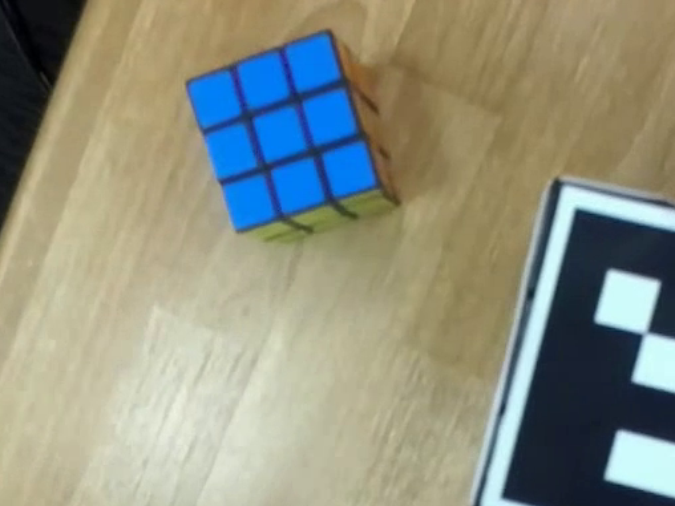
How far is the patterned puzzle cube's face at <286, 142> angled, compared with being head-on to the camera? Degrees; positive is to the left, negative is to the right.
16
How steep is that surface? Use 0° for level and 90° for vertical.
0 degrees
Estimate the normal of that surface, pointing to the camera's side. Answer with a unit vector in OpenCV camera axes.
x=-0.23, y=-0.03, z=-0.97
